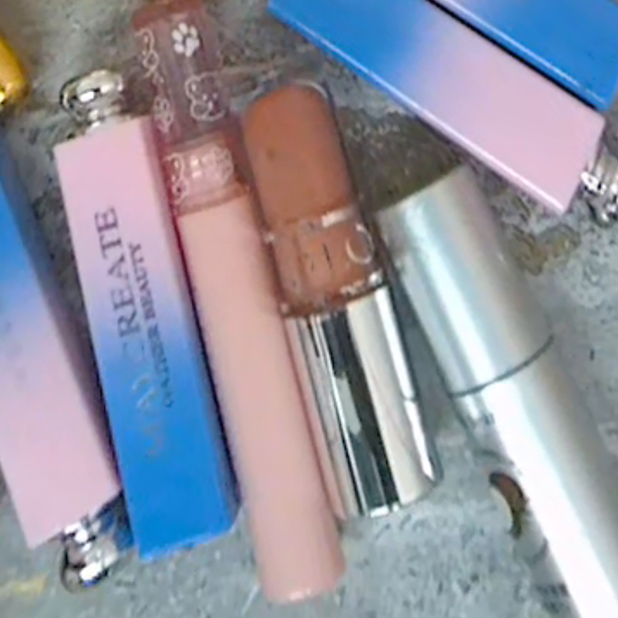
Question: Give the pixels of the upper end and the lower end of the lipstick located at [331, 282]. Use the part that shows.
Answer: [279, 87] and [392, 508]

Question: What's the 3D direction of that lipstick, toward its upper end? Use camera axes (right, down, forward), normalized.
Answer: [-0.29, -0.94, -0.17]

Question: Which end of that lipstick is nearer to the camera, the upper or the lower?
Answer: Upper

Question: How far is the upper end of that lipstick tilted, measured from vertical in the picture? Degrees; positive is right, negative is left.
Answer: -15

